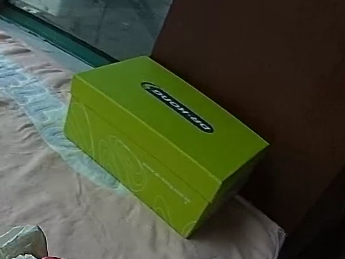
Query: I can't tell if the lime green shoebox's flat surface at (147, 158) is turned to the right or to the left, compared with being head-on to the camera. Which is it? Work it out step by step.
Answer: Normal (right, down, forward): x=-0.55, y=0.28, z=-0.79
Result: to the left
